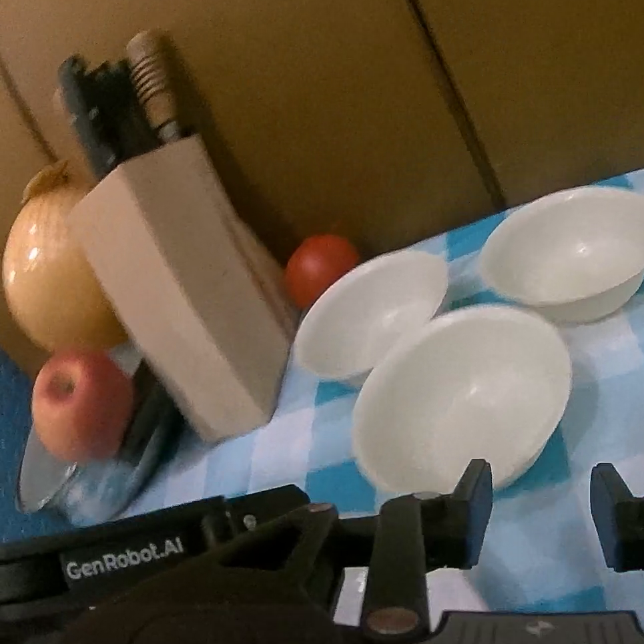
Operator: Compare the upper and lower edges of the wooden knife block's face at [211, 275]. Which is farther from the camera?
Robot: the upper edge
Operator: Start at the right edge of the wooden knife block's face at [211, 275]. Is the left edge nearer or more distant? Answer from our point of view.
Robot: nearer
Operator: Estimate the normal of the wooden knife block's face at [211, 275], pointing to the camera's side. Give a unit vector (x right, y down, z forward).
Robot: (0.83, -0.32, -0.46)
